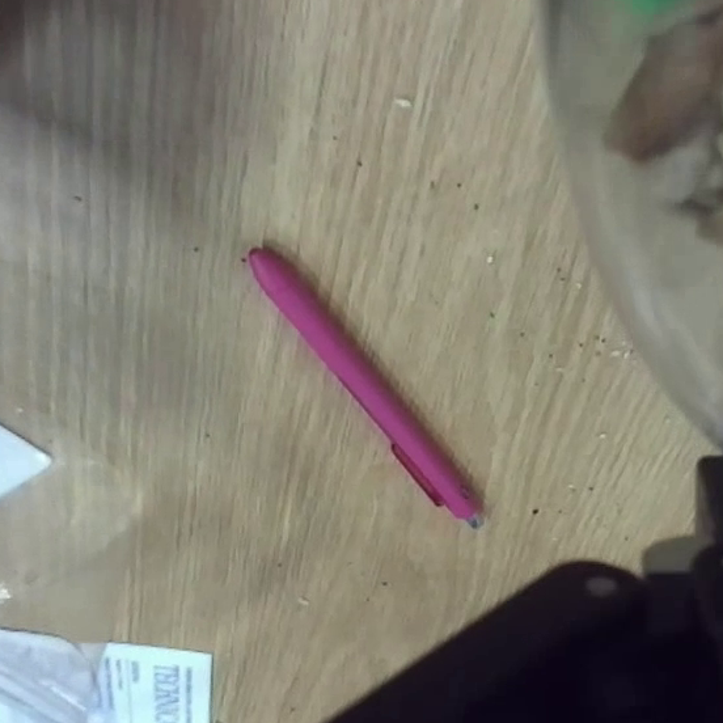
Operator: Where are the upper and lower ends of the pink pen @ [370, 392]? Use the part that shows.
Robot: [255, 248] and [478, 527]
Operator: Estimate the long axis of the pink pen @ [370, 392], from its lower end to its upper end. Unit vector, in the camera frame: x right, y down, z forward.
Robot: (-0.52, -0.69, -0.50)
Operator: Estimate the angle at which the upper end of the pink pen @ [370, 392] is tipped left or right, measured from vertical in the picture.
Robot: 39 degrees left
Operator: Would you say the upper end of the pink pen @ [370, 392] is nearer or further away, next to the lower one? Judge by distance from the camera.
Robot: nearer
